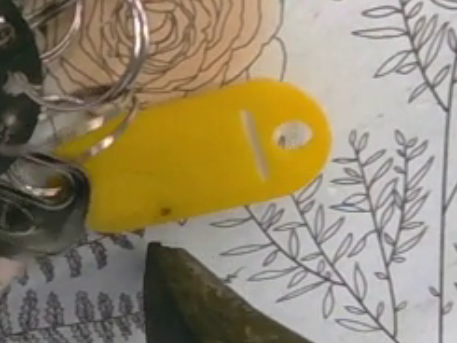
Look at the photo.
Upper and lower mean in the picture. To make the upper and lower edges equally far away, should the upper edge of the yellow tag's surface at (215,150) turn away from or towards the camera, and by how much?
turn it away from the camera by 19 degrees
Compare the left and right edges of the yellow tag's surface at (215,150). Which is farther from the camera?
the right edge
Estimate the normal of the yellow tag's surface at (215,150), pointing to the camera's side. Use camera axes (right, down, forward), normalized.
[0.25, 0.35, -0.90]
